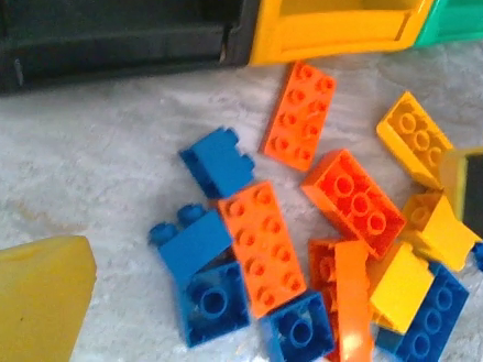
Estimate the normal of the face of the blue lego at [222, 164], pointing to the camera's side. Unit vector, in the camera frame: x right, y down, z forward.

x=0.33, y=-0.02, z=-0.94

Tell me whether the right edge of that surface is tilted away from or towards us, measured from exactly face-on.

Away from us.

